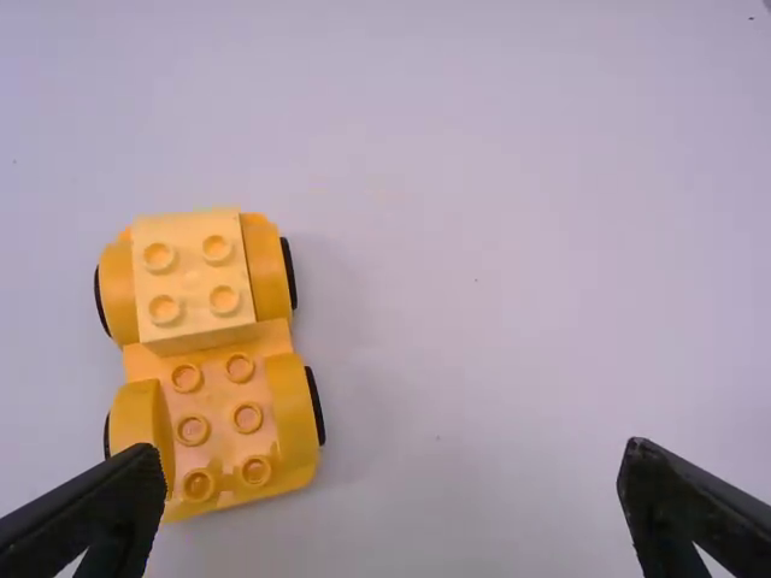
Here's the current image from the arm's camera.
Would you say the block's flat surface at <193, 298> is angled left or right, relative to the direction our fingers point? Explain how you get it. Normal (right, down, forward): [0.19, -0.32, -0.93]
Fingers: [0.01, -0.43, 0.90]
Result: right
